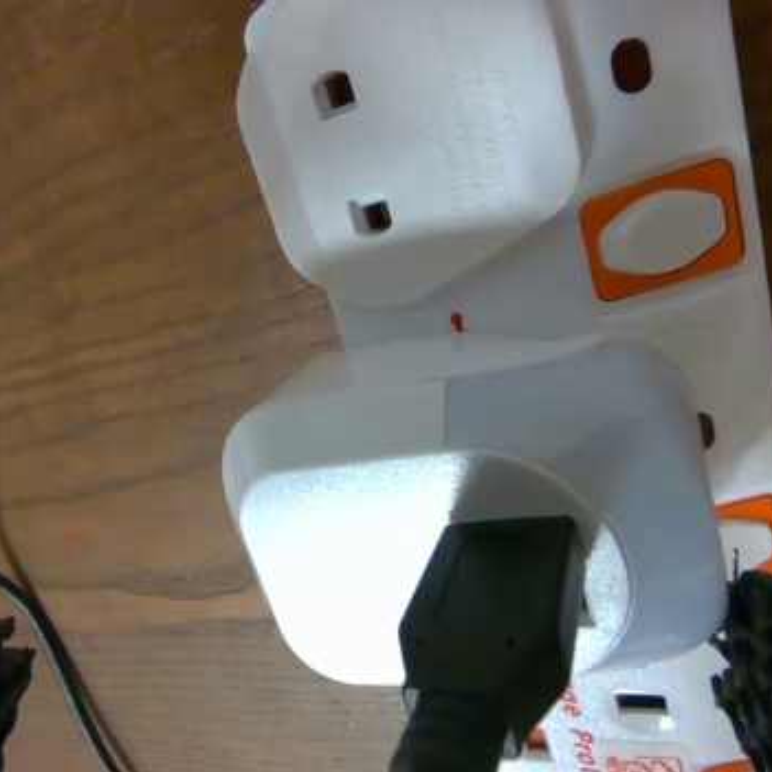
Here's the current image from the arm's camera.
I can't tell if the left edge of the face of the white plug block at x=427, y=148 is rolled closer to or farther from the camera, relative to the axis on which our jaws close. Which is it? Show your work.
Normal (right, down, forward): [-0.33, 0.36, -0.87]
Line between the fingertips: [1.00, 0.01, 0.06]
Result: Farther.
